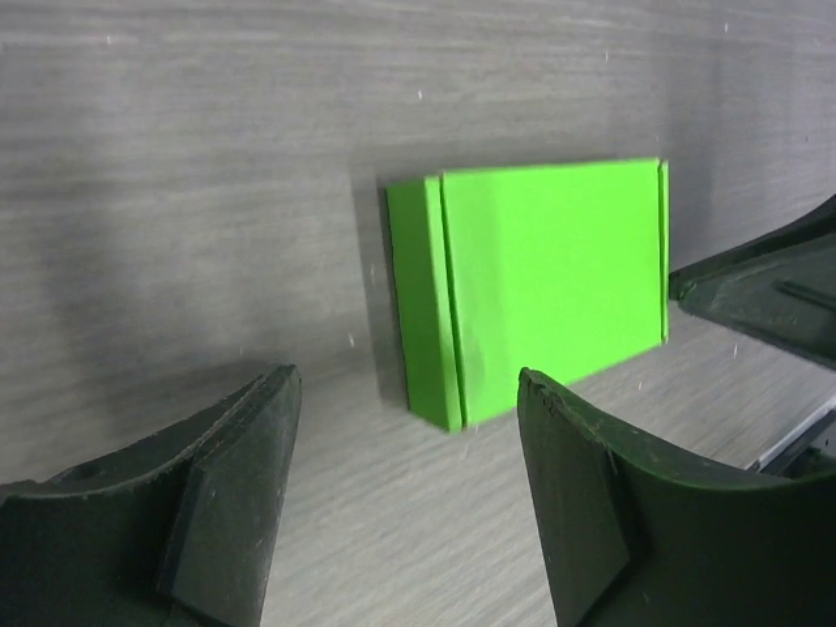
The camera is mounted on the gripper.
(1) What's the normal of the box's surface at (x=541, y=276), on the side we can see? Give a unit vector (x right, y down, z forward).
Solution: (0.57, 0.07, -0.82)
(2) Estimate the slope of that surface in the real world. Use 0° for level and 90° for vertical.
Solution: 3 degrees.
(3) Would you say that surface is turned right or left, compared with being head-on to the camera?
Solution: Right.
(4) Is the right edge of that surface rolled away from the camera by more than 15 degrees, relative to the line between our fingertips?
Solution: Yes.
